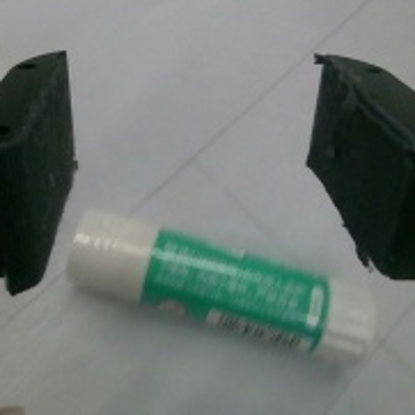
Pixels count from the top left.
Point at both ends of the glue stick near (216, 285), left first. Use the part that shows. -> (73, 241) and (373, 333)
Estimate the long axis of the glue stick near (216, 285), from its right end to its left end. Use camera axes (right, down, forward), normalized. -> [-0.96, -0.27, -0.03]
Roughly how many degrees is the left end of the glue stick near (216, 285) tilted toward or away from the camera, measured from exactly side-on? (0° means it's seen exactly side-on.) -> 5° toward the camera
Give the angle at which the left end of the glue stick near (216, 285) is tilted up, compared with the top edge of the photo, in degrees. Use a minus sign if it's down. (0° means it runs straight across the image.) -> 17
